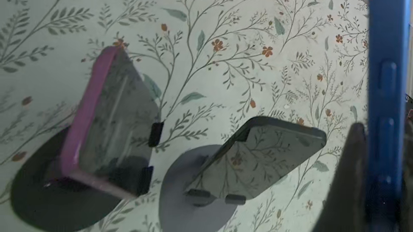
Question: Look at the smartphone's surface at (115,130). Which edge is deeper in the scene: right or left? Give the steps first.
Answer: Normal (right, down, forward): (0.99, 0.00, -0.11)
Result: The right edge.

